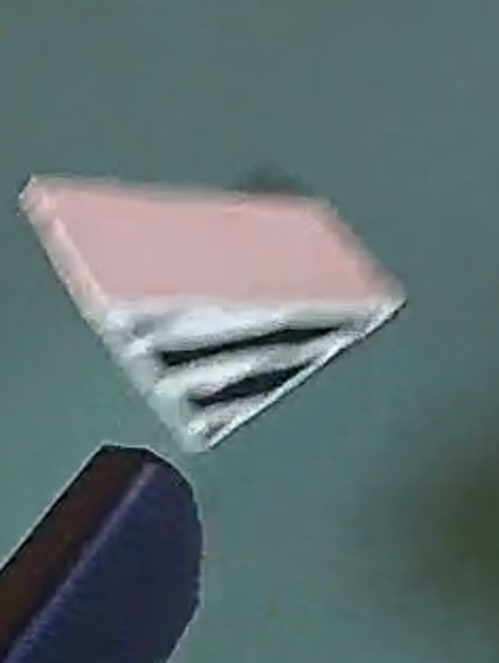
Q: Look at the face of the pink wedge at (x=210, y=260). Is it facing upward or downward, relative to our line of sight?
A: Up
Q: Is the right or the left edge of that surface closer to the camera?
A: Left
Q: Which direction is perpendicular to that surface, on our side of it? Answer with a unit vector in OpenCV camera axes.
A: (0.38, -0.76, -0.53)
